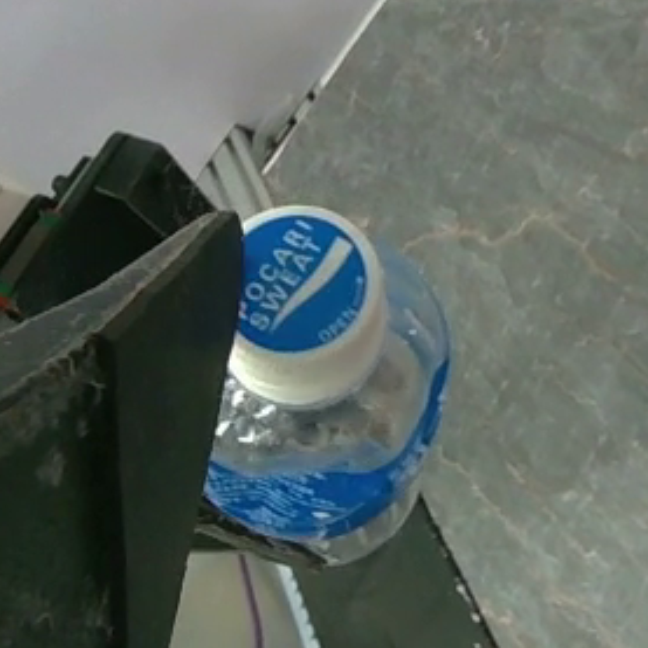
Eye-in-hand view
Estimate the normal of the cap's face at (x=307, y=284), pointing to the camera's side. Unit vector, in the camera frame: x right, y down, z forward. x=-0.07, y=-0.26, z=-0.96
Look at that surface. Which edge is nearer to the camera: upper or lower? lower
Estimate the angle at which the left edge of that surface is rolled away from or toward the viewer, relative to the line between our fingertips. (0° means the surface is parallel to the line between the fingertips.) toward by 5°
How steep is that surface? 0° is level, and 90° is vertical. 46°
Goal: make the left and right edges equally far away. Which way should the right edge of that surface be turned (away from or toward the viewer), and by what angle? turn it away from the viewer by 5°
